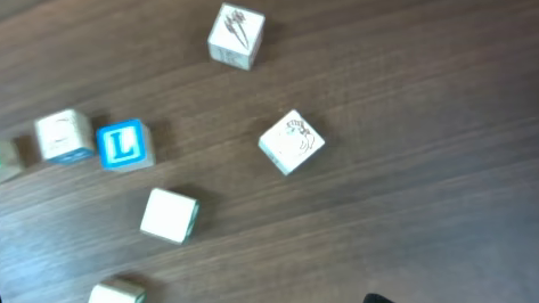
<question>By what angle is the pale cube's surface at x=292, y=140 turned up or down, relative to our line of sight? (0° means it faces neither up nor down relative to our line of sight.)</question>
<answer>9° up</answer>
